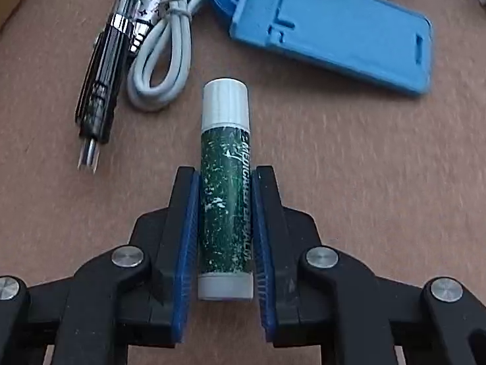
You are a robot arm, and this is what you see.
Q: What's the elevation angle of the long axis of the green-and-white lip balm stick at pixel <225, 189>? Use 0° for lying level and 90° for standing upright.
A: 3°
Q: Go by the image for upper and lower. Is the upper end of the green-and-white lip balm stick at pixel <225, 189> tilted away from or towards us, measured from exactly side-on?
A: away
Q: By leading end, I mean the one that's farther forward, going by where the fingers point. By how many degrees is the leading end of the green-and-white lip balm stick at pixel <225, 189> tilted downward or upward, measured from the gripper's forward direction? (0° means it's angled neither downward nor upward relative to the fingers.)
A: 37° up
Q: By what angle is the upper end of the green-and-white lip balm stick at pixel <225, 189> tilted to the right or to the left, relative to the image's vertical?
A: 0°
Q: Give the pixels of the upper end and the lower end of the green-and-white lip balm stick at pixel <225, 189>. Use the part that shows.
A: <225, 78> and <225, 301>
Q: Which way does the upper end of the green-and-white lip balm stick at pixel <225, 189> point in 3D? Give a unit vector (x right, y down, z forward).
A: x=-0.02, y=-0.92, z=0.38
